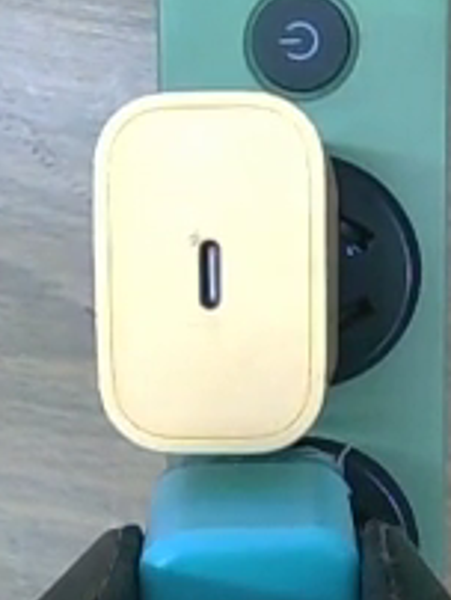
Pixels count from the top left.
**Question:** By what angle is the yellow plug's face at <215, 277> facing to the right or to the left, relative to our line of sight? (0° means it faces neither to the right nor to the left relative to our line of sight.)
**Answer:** Left by 7 degrees

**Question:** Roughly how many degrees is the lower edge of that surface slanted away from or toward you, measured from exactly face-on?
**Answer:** Away by 2 degrees

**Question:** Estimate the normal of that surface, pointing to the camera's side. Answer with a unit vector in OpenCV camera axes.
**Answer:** [-0.12, 0.05, -0.99]

